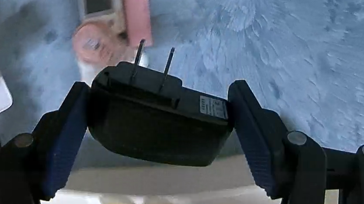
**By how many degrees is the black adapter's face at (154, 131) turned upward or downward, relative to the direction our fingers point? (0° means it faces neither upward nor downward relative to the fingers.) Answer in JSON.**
{"direction": "down", "degrees": 4}

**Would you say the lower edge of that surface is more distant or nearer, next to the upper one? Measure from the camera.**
More distant.

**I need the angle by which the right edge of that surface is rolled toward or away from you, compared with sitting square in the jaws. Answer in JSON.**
{"direction": "toward", "degrees": 4}

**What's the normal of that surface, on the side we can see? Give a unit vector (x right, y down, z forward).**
(0.00, 0.60, -0.80)

